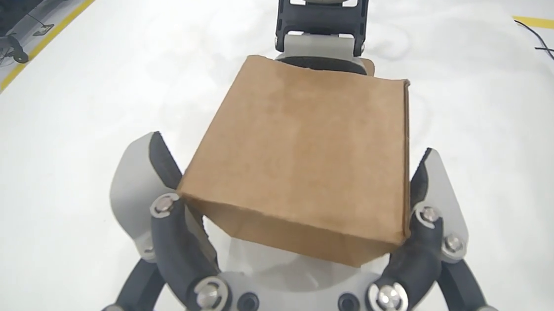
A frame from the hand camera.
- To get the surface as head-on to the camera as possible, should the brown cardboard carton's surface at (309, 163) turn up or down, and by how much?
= turn it down by 27 deg
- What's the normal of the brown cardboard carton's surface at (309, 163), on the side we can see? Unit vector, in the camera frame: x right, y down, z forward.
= [-0.06, -0.49, -0.87]
